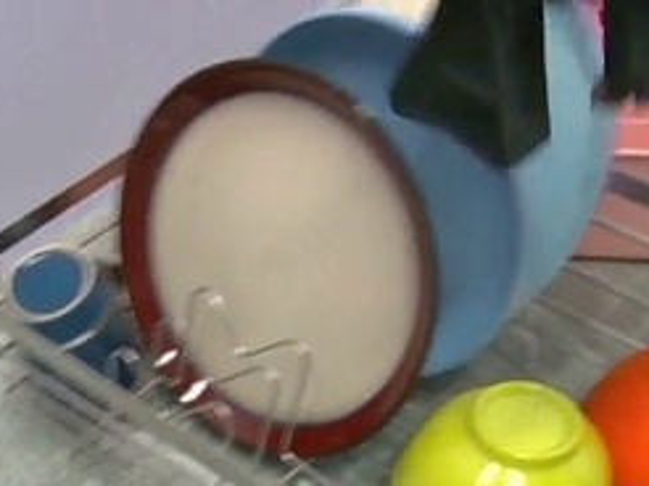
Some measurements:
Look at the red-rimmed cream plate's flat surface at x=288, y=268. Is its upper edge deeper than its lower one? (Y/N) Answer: N
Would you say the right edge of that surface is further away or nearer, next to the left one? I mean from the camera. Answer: nearer
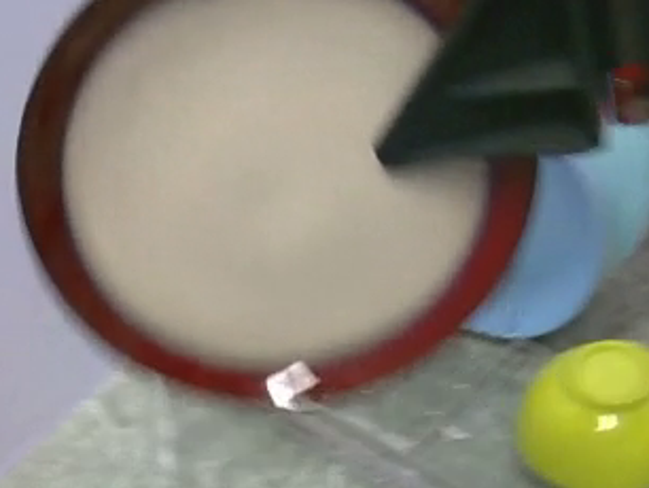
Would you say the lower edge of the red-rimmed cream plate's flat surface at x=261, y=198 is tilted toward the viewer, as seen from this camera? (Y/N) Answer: N
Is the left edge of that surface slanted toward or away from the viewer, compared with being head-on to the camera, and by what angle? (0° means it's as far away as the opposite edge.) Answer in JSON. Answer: {"direction": "none", "degrees": 0}
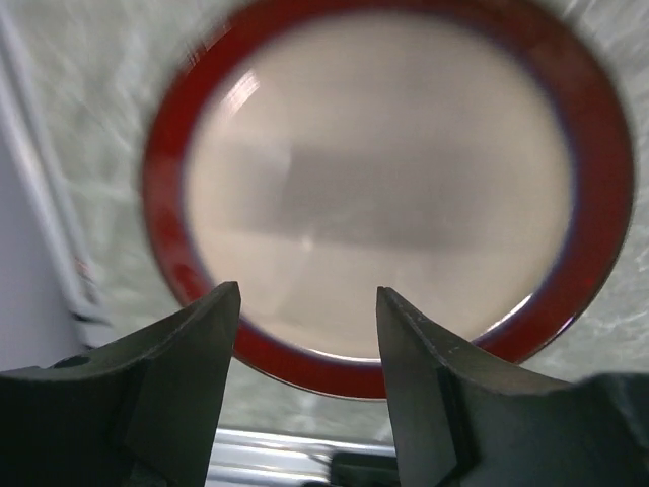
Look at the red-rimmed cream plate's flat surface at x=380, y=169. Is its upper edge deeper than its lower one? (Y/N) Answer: N
